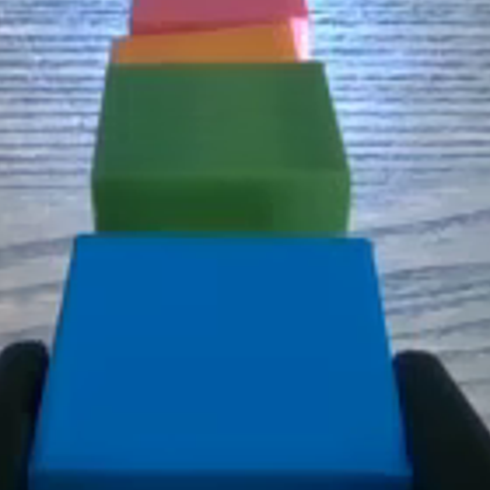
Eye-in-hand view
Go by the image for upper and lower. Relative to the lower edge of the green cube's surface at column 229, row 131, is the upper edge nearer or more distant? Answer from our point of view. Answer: More distant.
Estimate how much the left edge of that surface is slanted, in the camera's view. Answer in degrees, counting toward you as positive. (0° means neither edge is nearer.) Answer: 0
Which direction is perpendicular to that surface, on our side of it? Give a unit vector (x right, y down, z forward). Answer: [0.01, -0.79, -0.61]
